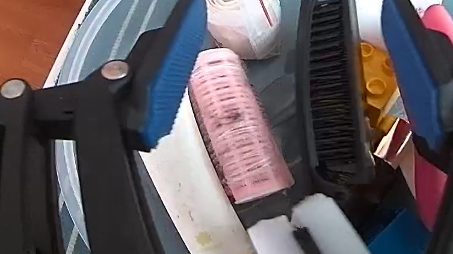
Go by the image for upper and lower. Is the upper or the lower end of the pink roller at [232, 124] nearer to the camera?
lower

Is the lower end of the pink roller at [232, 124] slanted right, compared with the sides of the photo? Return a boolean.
true

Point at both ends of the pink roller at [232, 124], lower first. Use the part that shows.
[260, 197] and [208, 49]

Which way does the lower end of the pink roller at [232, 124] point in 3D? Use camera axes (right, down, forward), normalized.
(0.28, 0.92, -0.28)

